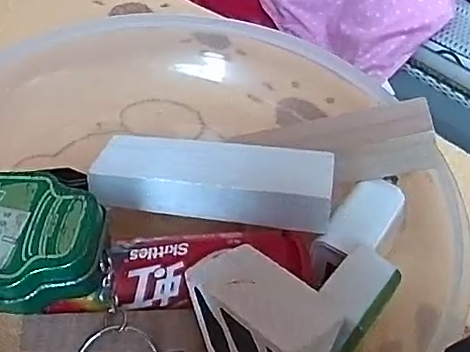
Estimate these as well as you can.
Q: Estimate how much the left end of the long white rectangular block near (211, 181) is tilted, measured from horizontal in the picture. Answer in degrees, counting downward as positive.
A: -7
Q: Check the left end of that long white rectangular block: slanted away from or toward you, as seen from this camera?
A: away
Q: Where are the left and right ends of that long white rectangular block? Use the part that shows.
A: (88, 165) and (332, 197)
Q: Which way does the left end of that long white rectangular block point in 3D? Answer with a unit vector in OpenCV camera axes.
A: [-0.97, -0.11, 0.19]
